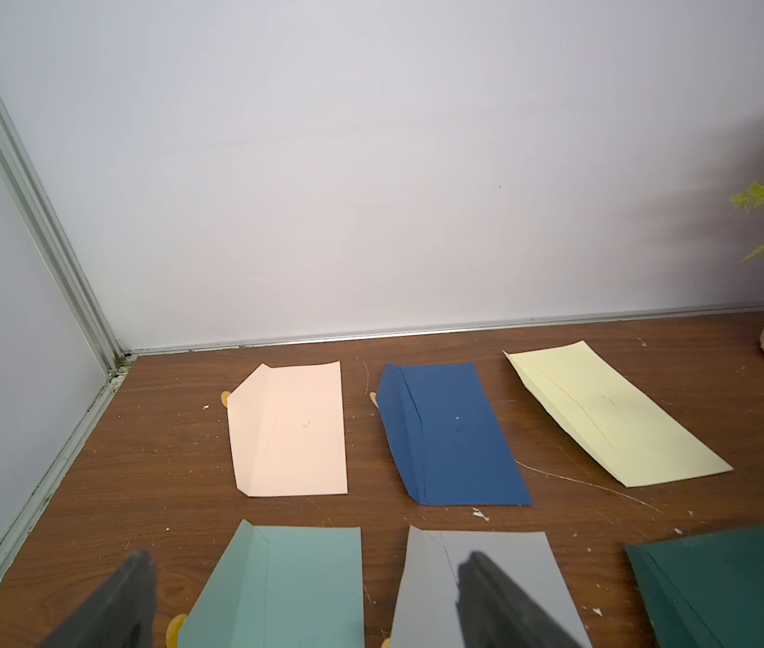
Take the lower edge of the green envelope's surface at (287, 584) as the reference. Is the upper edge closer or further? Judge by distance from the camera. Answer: further
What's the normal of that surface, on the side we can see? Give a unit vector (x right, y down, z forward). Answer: x=0.00, y=-0.86, z=-0.50
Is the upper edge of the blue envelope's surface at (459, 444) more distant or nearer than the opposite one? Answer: more distant
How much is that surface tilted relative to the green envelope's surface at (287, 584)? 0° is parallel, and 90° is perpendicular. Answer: 2°
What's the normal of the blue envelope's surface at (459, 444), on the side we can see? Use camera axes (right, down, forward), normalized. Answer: x=0.01, y=-0.85, z=-0.53
